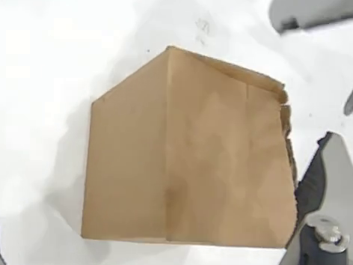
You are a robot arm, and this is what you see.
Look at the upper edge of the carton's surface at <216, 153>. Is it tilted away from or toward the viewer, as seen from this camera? Away
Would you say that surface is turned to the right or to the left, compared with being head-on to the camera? Right
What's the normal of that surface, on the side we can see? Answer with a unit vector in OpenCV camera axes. [0.61, -0.25, -0.75]
